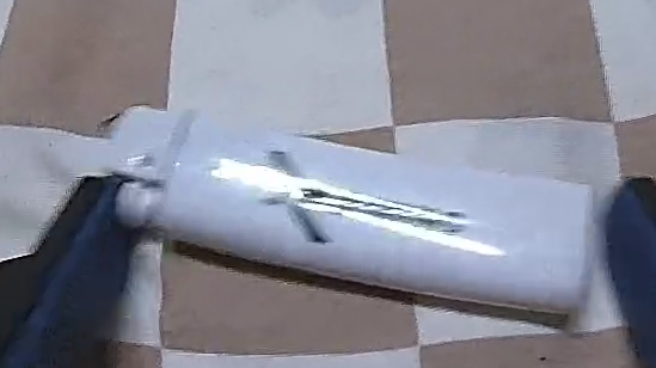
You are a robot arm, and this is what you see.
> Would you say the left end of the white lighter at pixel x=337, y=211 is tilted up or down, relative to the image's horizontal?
Up.
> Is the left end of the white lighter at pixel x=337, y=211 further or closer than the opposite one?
Further.
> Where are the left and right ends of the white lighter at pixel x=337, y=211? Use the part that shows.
x=79, y=144 and x=598, y=259
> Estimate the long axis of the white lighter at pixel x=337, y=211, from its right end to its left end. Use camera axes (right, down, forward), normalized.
(-0.96, -0.21, 0.15)
